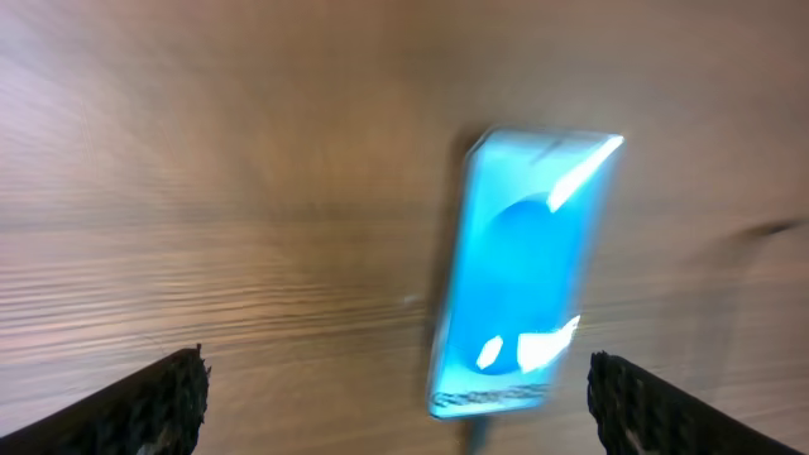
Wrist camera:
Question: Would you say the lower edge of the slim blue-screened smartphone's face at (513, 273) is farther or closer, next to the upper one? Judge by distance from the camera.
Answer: Farther

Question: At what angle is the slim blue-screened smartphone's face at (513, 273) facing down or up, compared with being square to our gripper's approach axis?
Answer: Up by 6°

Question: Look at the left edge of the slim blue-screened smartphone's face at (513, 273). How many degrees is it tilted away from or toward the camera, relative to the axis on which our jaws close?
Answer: Toward by 17°

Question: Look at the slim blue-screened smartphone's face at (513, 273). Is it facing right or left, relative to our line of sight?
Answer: Right

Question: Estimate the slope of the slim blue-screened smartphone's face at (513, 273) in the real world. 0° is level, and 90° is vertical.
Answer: 1°

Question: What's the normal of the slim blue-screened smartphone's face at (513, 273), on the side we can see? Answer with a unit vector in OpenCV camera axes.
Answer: (0.29, 0.32, -0.90)

